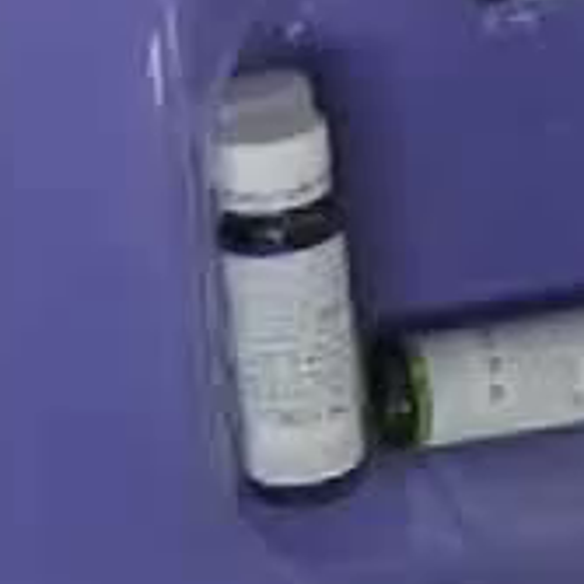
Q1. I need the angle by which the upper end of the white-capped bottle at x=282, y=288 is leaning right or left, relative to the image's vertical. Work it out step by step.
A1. Ends: upper x=258, y=70; lower x=306, y=501
Result: 6° left

